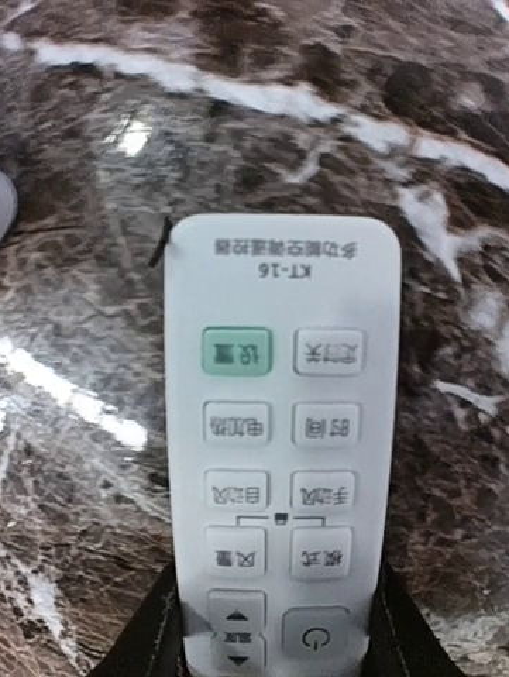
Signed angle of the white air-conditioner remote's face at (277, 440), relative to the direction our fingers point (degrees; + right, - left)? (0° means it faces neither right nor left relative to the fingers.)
2

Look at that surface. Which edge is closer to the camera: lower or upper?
The upper edge.

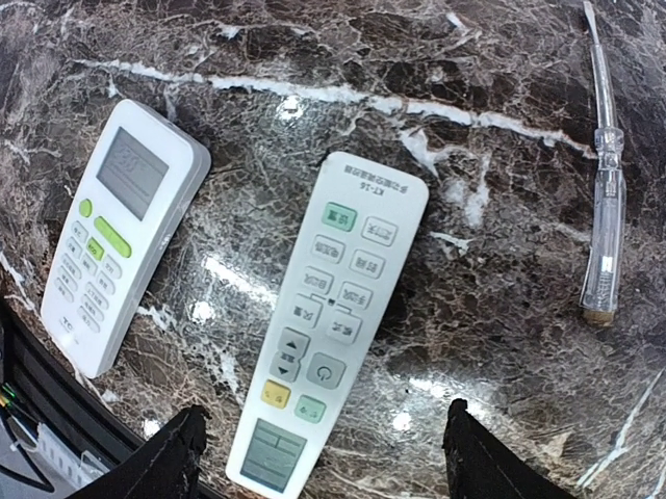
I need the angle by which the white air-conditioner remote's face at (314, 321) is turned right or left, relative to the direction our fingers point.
Left by 12 deg.

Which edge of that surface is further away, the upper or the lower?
The lower edge.

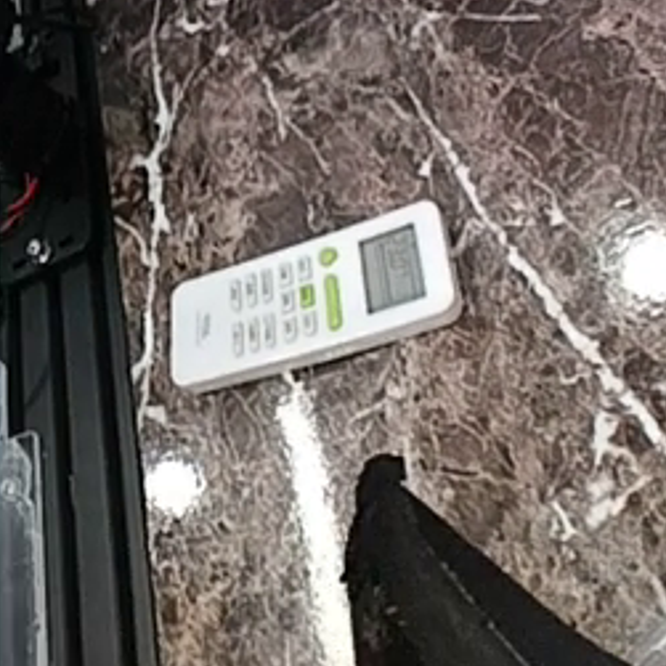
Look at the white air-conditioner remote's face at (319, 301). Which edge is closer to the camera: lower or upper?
The lower edge.

